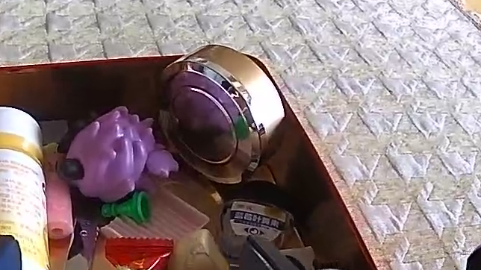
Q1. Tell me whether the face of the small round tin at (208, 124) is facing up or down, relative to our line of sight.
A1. down

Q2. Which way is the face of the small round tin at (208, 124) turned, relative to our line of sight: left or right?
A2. left

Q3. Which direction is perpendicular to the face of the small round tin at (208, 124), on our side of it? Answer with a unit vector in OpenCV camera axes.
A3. [-0.67, 0.30, -0.68]

